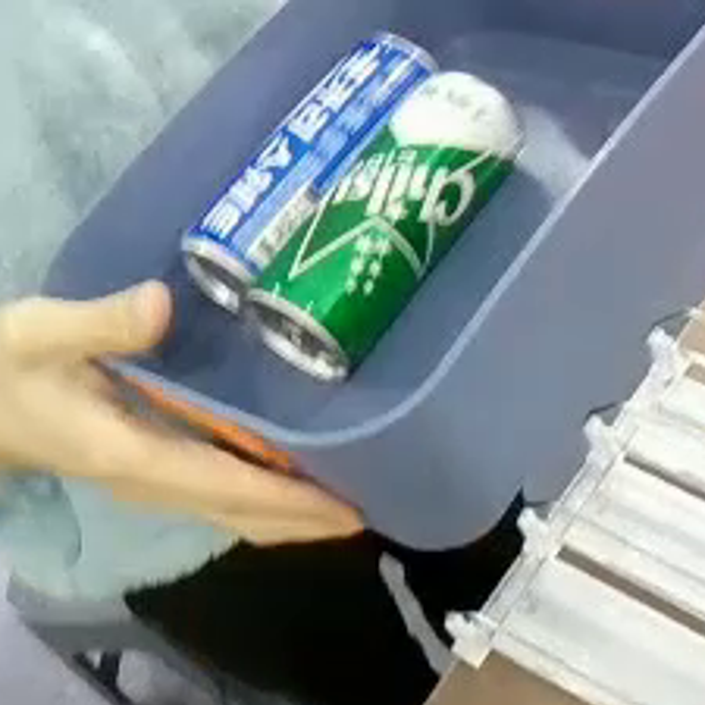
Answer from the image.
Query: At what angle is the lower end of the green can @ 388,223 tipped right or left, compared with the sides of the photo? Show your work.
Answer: Ends: lower 287,360; upper 494,89
Result: Left by 37°.
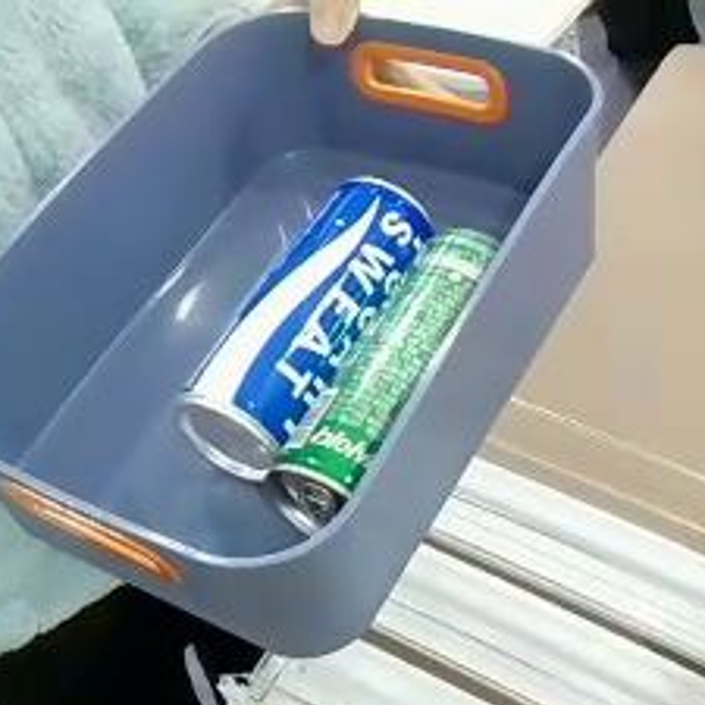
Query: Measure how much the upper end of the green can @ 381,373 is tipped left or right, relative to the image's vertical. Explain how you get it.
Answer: Ends: upper 477,229; lower 286,518
Result: Right by 33°.
